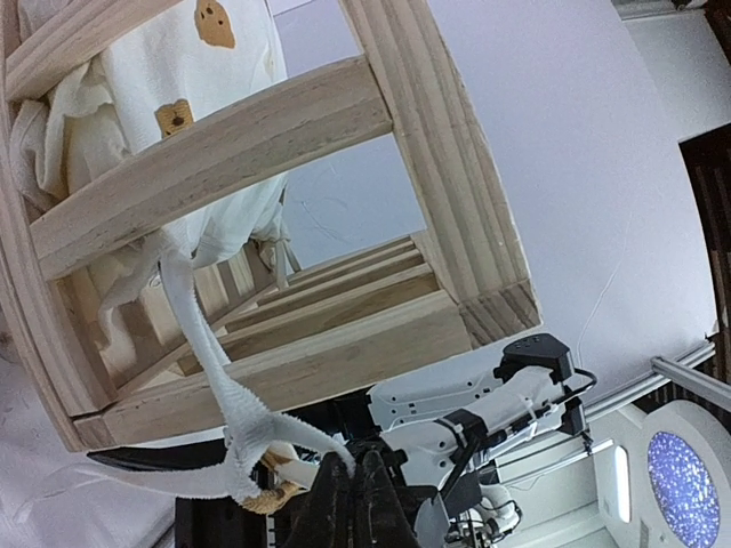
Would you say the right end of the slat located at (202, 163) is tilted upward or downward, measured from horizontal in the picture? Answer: up
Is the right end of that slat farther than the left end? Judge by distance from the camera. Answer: no
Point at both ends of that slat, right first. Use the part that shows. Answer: (379, 89) and (36, 260)
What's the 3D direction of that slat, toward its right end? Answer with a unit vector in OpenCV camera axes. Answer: (0.94, -0.34, -0.08)
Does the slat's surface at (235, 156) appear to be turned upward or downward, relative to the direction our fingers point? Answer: up
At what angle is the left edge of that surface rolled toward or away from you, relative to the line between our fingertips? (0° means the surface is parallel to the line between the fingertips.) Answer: away by 2 degrees
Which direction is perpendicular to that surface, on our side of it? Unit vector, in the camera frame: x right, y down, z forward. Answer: (-0.02, 0.16, -0.99)
